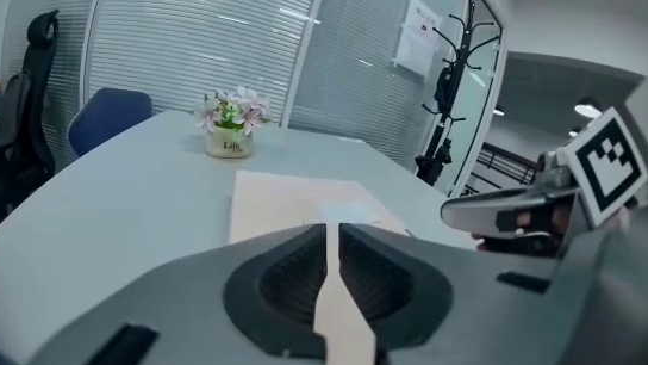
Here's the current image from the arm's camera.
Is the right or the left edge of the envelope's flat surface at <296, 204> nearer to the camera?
the left edge
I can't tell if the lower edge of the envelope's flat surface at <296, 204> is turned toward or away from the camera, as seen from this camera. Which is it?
toward the camera
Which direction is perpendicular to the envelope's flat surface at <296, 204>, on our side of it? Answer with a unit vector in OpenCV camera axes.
(0.28, -0.82, -0.50)
